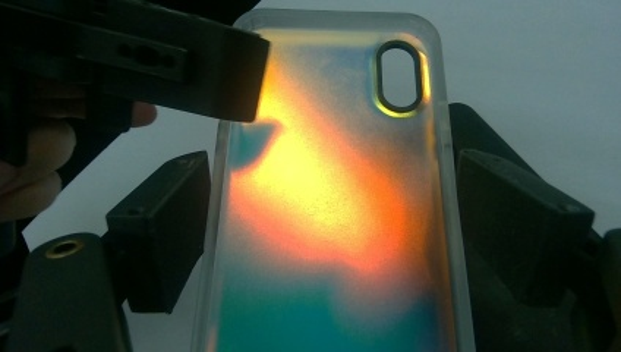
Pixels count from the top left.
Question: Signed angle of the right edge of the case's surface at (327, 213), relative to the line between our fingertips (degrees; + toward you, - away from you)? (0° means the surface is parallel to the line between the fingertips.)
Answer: 2

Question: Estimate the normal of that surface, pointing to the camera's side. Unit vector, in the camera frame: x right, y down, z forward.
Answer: [-0.02, -0.25, -0.97]

